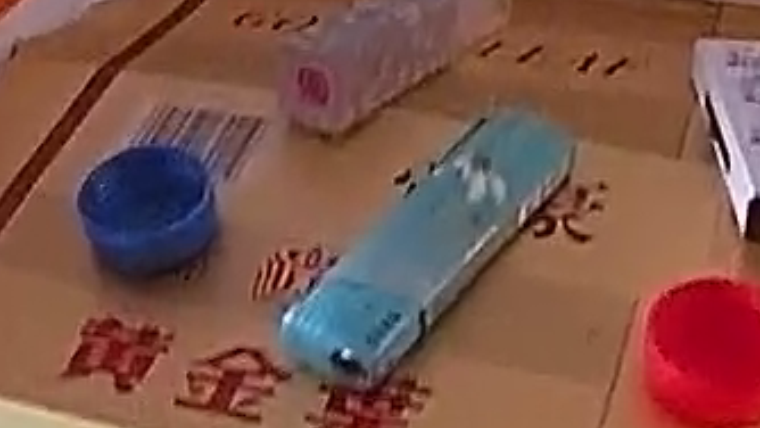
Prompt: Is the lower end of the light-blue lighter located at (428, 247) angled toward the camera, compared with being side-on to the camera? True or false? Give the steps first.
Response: Ends: lower (304, 377); upper (552, 117)
Axis, upper to lower (right, down, forward): [-0.58, 0.57, -0.58]
Result: True.

